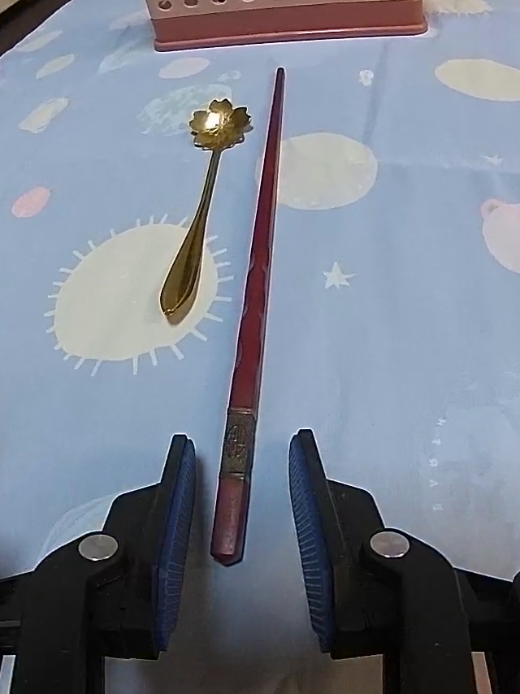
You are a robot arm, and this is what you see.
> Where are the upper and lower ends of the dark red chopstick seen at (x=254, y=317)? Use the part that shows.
(x=280, y=68) and (x=225, y=566)
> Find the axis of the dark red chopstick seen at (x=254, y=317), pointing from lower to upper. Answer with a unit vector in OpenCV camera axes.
(0.08, -0.83, 0.55)
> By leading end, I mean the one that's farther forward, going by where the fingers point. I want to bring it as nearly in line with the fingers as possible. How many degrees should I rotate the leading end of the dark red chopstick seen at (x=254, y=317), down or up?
turn it 40° down
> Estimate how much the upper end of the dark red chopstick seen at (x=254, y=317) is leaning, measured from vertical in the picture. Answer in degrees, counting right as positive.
6
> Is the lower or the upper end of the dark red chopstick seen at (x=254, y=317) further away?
the upper end
